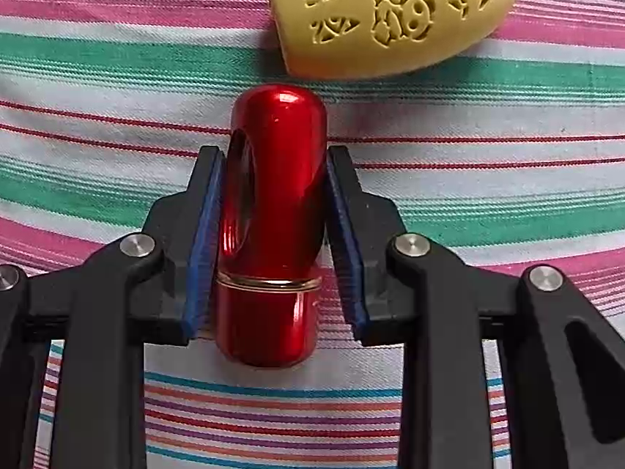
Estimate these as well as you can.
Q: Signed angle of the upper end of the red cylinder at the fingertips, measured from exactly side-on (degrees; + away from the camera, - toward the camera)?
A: -4
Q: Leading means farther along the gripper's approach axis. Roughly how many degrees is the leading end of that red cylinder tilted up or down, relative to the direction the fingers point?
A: 55° up
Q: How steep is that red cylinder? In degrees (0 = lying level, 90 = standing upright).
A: 3°
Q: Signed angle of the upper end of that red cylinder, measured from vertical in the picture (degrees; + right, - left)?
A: 4
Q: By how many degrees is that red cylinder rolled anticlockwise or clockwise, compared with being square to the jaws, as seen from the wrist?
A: 4° clockwise
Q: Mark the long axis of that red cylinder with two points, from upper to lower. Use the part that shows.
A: x=281, y=85 and x=262, y=366
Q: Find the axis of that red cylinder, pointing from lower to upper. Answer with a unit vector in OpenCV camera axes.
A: [0.05, -1.00, -0.07]
